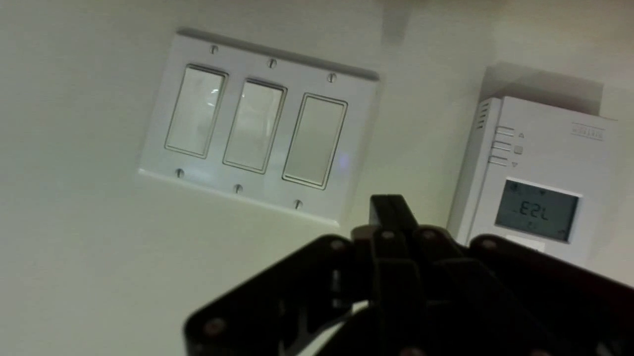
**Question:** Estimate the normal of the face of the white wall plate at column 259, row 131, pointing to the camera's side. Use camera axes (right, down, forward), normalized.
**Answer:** [-0.04, -0.02, -1.00]

